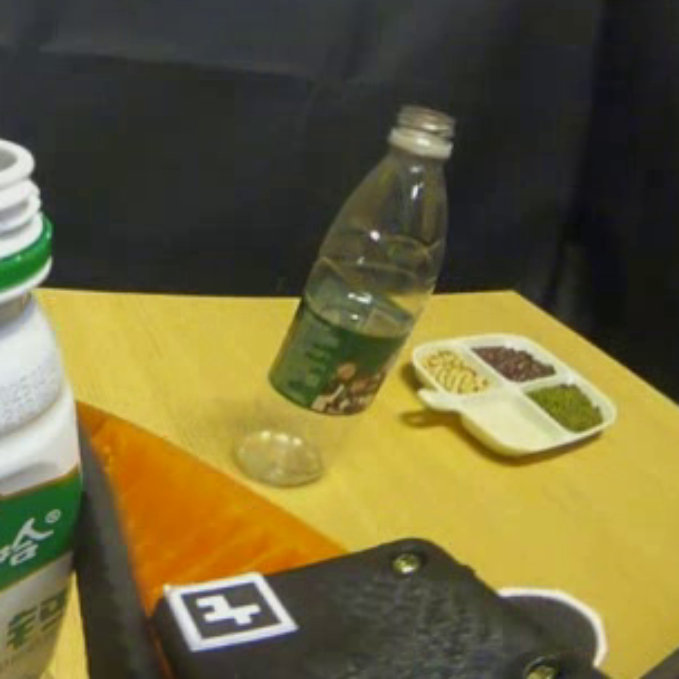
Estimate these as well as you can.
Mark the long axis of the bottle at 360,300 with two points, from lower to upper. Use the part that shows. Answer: 259,480 and 434,110
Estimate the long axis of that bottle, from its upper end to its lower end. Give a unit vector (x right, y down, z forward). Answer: (-0.37, 0.86, 0.36)
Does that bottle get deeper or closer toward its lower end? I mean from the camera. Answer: Deeper.
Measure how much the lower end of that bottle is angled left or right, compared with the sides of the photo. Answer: 25° left.
